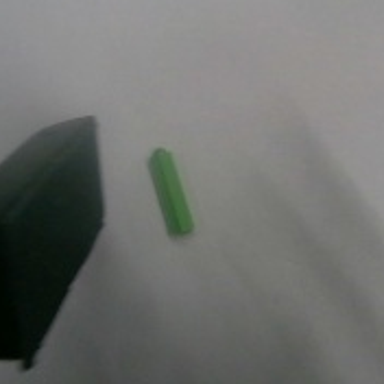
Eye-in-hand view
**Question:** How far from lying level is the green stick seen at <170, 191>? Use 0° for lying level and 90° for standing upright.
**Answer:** 3°

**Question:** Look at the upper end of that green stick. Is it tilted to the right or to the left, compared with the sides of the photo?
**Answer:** to the left

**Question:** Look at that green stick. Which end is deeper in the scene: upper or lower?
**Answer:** the upper end

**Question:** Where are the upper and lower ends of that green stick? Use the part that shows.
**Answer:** <156, 149> and <183, 235>

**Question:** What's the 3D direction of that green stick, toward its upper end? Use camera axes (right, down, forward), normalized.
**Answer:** (-0.31, -0.94, 0.17)

